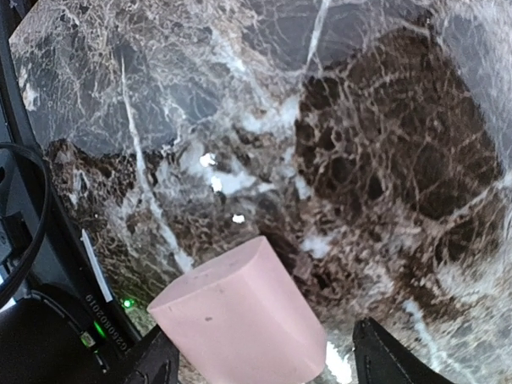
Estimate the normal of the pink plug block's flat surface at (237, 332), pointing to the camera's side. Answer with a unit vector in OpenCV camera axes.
(-0.19, 0.20, -0.96)
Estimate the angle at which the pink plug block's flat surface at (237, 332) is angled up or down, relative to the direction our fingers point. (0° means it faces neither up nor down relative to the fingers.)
14 deg up.
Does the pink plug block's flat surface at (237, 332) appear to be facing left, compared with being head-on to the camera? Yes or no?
Yes.
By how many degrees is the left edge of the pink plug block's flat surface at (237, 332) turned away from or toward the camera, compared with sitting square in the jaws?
9 deg away.
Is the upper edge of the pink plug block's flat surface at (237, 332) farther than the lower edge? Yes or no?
No.
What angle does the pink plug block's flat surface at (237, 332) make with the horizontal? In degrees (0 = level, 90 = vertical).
1 deg.
